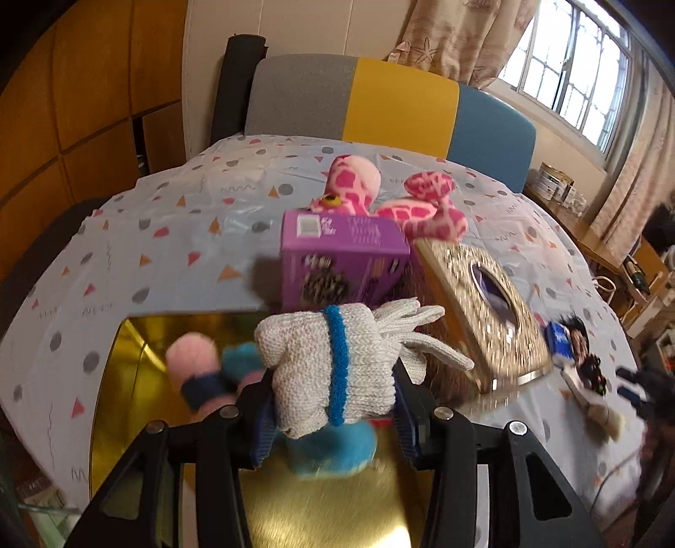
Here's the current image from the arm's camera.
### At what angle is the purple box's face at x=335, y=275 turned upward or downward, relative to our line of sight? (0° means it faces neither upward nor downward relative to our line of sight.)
downward by 42 degrees

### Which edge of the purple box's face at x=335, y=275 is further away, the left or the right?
the right edge

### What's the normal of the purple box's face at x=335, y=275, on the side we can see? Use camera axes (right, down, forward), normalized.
(0.13, 0.66, -0.74)

